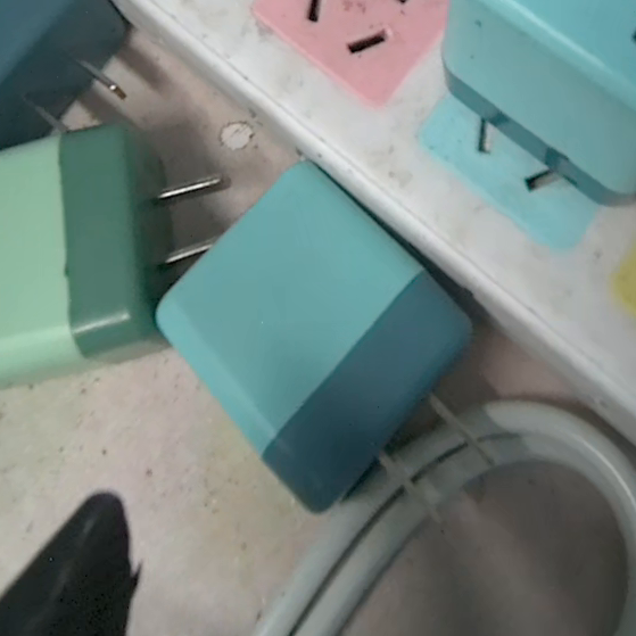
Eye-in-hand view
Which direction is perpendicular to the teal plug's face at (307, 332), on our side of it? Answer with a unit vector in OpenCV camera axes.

x=-0.16, y=-0.14, z=-0.98

